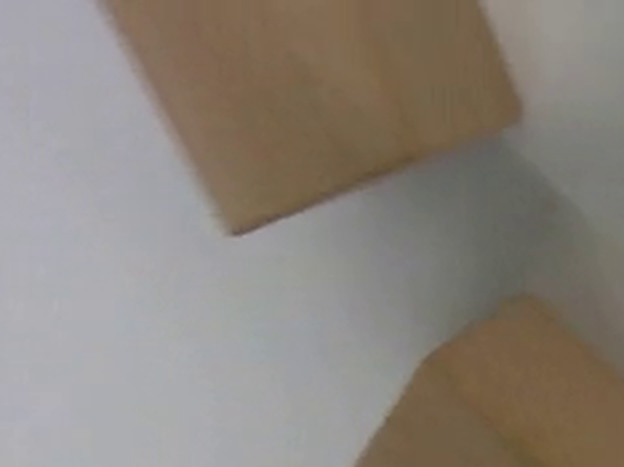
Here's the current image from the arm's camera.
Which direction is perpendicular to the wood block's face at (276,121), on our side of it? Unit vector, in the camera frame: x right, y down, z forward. (-0.56, 0.25, -0.79)
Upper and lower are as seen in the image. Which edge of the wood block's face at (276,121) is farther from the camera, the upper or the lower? Lower.
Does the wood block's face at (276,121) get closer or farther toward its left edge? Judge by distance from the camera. Farther.
